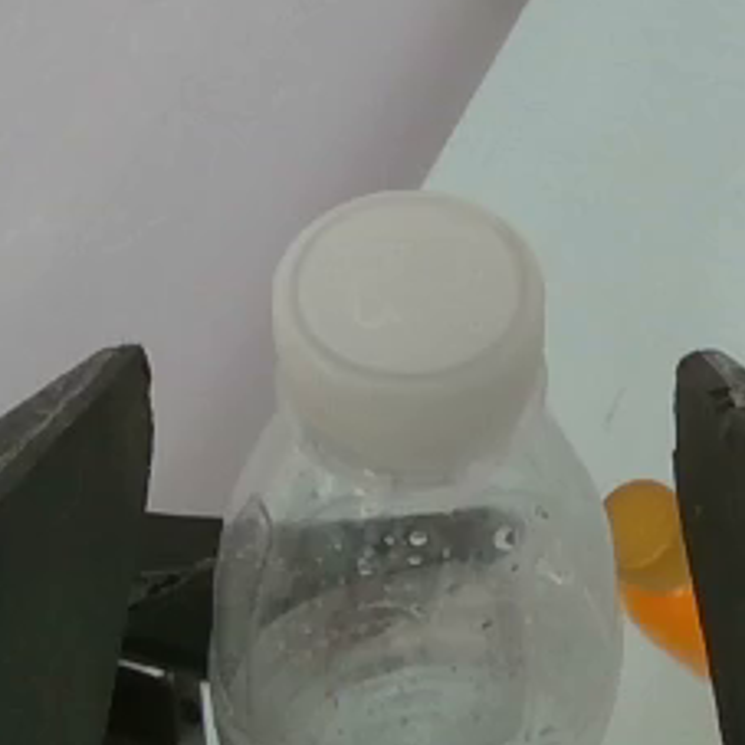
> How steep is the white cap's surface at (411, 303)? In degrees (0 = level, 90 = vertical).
38°.
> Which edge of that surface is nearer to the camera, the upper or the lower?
Lower.
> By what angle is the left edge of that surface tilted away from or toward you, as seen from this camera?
Toward by 1°.
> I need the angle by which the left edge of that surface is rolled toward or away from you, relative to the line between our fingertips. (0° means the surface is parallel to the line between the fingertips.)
Toward by 2°.
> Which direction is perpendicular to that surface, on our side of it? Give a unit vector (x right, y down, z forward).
[-0.01, -0.46, -0.89]
